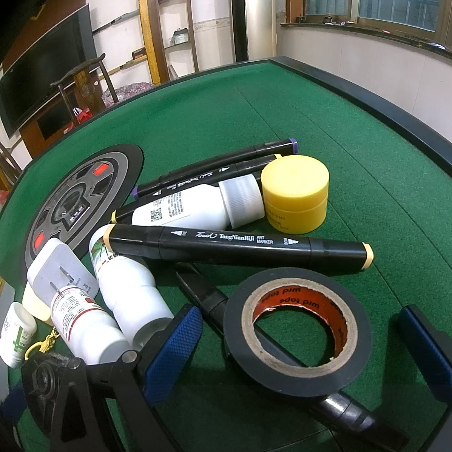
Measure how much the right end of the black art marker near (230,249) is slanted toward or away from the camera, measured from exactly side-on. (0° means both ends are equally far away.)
toward by 7 degrees

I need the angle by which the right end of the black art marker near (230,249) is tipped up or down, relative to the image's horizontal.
down by 5 degrees

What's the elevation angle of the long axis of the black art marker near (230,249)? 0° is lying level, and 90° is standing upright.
13 degrees

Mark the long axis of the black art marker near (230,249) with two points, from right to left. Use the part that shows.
(373,259) and (91,234)

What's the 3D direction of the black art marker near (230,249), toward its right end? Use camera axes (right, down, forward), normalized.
[0.99, 0.09, -0.10]

